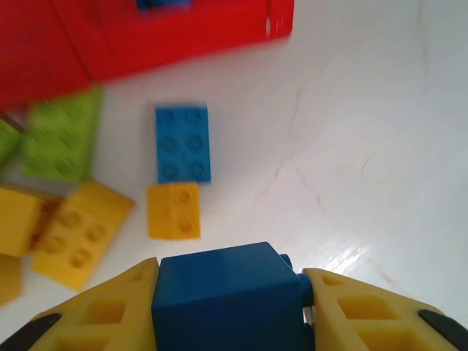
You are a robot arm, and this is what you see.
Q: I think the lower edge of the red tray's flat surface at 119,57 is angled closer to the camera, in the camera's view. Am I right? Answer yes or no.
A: no
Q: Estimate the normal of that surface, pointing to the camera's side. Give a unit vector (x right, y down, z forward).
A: x=0.34, y=0.73, z=-0.60
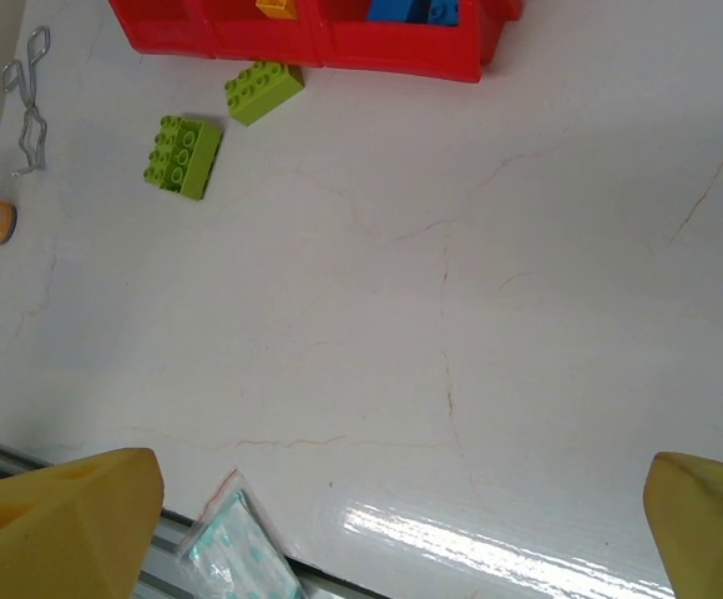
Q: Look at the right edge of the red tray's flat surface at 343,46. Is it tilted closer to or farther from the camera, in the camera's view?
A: closer
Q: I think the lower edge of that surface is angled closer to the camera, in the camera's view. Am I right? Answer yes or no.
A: no
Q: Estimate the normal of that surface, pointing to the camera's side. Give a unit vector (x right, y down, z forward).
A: x=-0.60, y=0.61, z=-0.52
